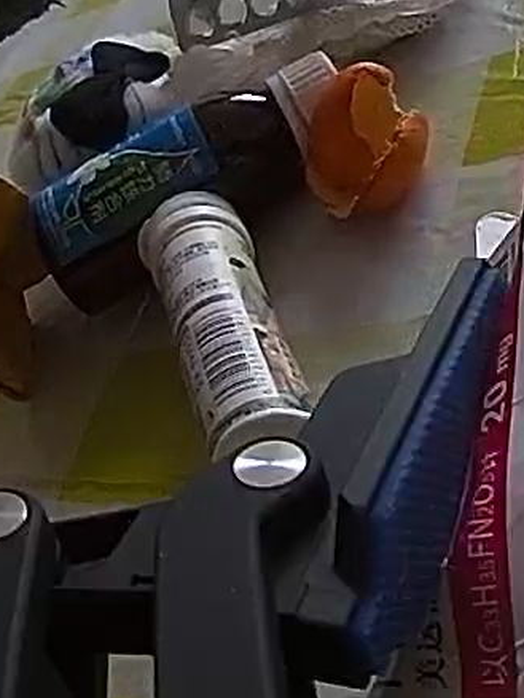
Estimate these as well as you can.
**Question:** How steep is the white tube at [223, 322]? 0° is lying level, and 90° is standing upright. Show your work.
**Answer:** Ends: lower [270, 447]; upper [183, 194]
Axis, upper to lower (right, down, forward): x=0.22, y=0.58, z=-0.78
Up: x=-0.56, y=-0.60, z=-0.58
Result: 1°

